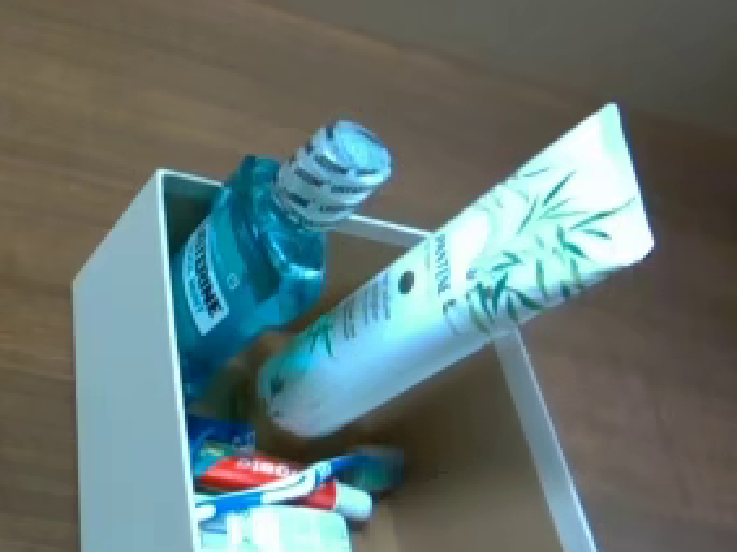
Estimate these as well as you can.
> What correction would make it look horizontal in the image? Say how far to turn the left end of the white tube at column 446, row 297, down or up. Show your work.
Ends: left column 270, row 416; right column 665, row 150
Result: turn it 34° up
